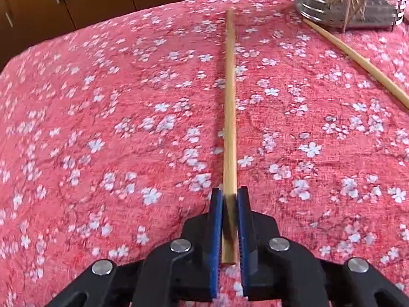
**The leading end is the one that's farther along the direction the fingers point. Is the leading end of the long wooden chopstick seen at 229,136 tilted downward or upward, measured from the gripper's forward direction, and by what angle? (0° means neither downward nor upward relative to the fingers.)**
35 deg up

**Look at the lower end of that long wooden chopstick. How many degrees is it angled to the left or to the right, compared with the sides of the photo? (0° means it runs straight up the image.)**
0 deg

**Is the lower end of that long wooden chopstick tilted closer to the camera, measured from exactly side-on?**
yep

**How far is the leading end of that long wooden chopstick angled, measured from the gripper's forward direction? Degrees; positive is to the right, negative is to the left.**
0

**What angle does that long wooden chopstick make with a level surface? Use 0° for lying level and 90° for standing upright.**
1 deg

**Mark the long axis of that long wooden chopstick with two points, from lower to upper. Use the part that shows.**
229,263 and 230,8

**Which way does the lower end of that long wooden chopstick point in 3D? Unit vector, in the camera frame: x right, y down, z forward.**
x=-0.06, y=0.82, z=-0.57

